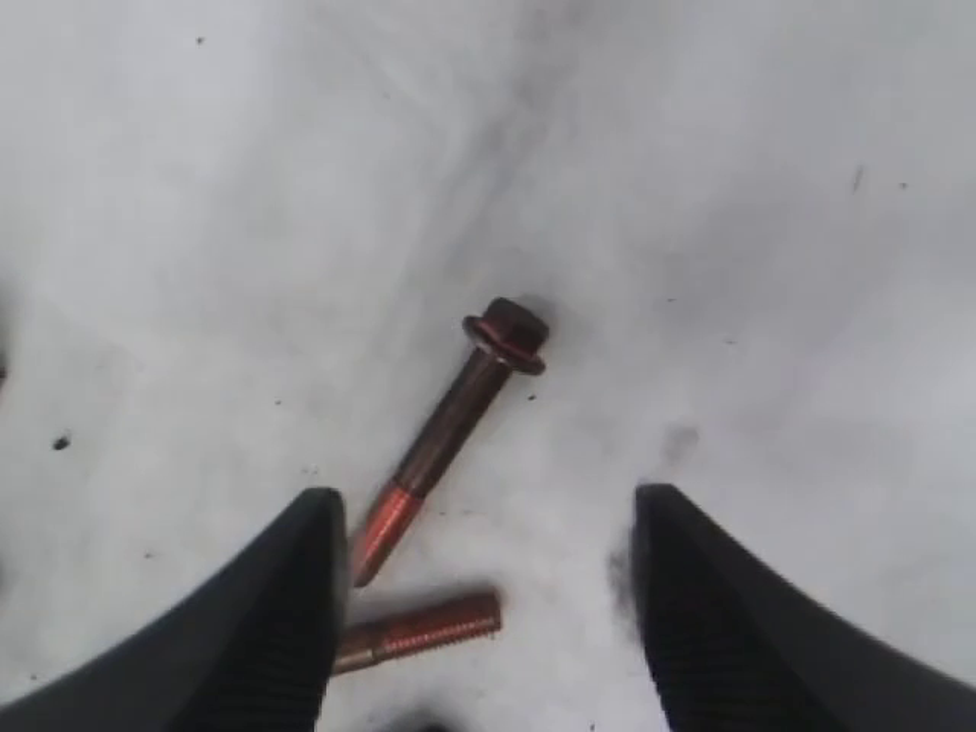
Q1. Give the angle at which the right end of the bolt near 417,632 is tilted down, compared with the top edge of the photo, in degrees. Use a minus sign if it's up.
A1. -15

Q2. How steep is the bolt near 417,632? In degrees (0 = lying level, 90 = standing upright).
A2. 2°

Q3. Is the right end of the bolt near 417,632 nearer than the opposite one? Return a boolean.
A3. True

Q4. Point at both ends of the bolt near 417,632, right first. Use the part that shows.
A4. 501,609 and 330,656

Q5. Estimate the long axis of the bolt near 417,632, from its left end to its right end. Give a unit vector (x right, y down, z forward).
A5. (0.95, -0.29, -0.11)

